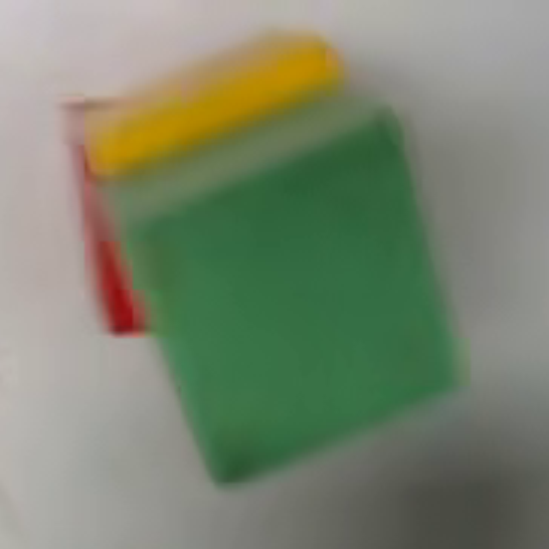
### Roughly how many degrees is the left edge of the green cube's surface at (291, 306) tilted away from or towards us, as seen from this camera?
Towards us by 10°

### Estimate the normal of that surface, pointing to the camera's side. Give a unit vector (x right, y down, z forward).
(0.16, 0.10, -0.98)

